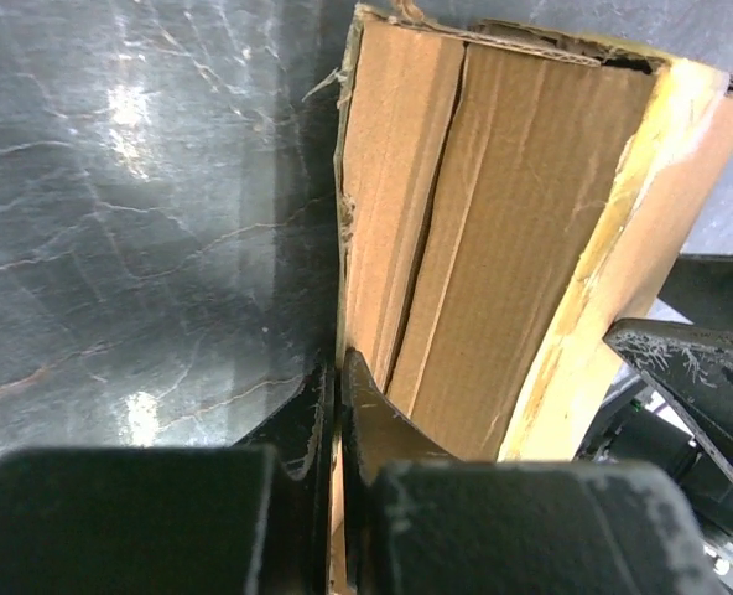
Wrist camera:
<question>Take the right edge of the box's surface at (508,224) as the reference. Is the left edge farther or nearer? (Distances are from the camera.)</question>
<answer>farther</answer>
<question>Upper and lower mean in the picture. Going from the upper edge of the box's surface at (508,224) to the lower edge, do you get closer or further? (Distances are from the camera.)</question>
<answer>further</answer>
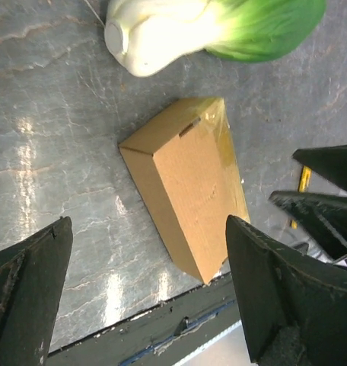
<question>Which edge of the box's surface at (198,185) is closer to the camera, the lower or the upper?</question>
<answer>the upper edge</answer>
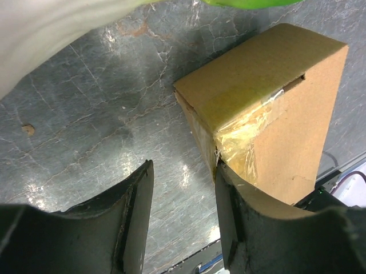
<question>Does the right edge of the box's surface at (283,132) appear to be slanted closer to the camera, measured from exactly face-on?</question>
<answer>no</answer>
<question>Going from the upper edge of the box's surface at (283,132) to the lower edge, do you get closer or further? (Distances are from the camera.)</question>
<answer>further</answer>
